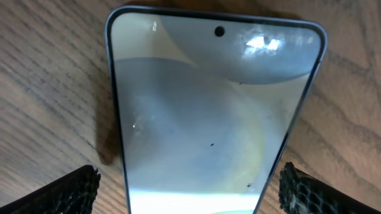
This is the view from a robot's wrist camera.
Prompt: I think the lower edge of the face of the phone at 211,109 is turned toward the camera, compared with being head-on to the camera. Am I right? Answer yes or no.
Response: no

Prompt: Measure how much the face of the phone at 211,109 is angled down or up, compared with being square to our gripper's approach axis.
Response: down by 3 degrees

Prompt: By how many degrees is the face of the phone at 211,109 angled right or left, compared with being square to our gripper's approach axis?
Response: right by 3 degrees

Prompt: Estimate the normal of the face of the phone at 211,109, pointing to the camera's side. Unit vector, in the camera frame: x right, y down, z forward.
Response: x=0.04, y=0.48, z=-0.88

